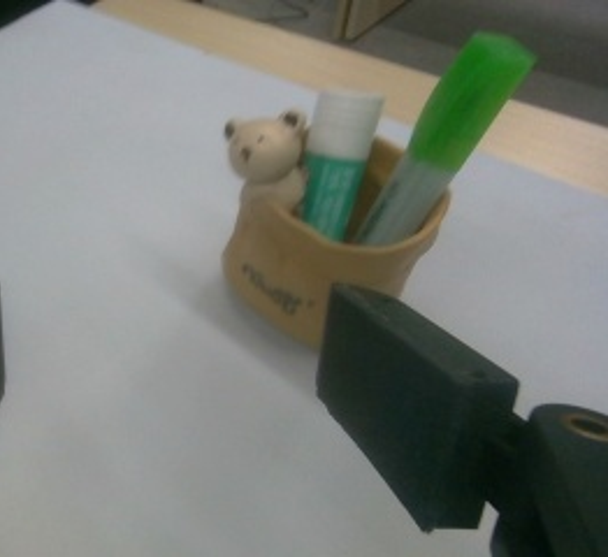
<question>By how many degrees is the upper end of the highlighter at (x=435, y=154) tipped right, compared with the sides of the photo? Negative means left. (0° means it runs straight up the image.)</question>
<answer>32</answer>
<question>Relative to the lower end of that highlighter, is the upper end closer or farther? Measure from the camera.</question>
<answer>closer</answer>
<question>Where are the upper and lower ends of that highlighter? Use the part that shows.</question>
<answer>(x=508, y=38) and (x=375, y=251)</answer>
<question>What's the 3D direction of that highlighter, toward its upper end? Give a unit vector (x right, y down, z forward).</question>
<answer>x=0.38, y=-0.76, z=-0.53</answer>
